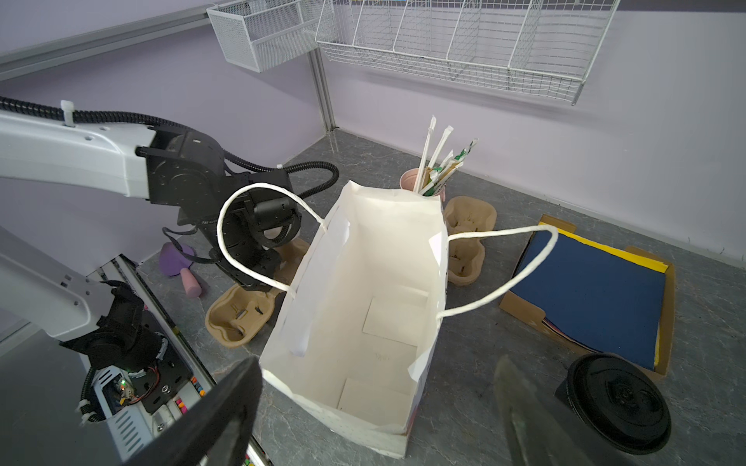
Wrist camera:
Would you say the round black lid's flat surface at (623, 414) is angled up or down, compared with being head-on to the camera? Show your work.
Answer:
Normal (right, down, forward): (-0.05, -0.65, -0.76)
Result: Up.
